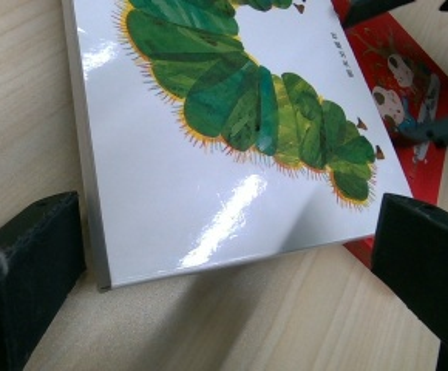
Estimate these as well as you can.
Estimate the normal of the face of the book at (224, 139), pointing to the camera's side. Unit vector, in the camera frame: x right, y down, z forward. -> x=0.47, y=-0.31, z=-0.83
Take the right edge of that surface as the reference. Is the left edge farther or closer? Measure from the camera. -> closer
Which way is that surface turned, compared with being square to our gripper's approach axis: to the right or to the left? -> right
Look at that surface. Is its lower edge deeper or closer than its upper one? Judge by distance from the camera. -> closer
